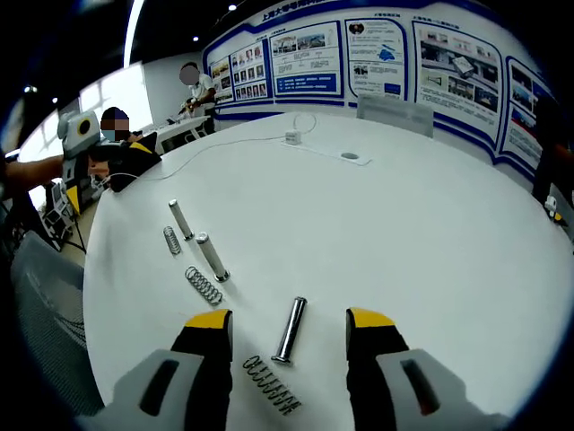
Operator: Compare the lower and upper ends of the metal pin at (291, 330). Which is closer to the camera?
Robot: lower
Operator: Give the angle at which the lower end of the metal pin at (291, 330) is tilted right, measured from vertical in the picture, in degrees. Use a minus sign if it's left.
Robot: -18
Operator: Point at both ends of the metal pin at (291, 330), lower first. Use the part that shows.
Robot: (280, 362) and (301, 297)
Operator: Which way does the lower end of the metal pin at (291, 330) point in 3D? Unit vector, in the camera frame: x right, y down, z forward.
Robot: (-0.29, 0.58, -0.76)
